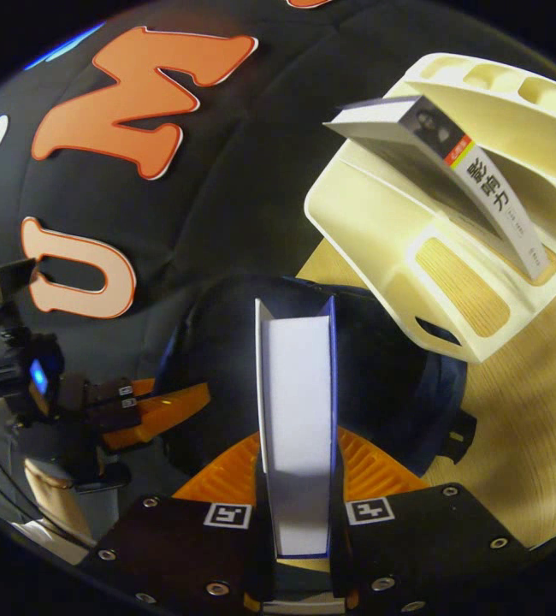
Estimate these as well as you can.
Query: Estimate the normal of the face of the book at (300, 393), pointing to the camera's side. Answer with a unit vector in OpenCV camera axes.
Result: [-0.09, -0.22, -0.97]
